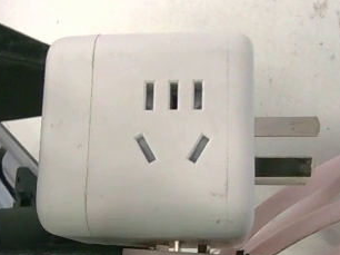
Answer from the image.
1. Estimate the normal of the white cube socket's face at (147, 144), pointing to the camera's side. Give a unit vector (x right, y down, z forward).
x=-0.13, y=-0.29, z=-0.95
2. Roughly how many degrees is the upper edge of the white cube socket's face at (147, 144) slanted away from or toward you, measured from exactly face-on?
15° away from me.
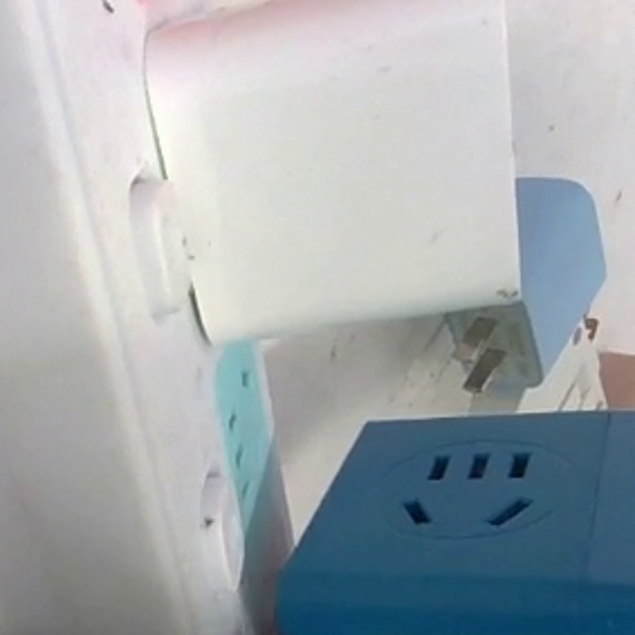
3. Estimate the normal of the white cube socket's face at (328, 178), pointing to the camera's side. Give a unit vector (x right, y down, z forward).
x=0.07, y=0.33, z=-0.94
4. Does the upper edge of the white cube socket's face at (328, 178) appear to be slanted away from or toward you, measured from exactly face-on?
Toward me.
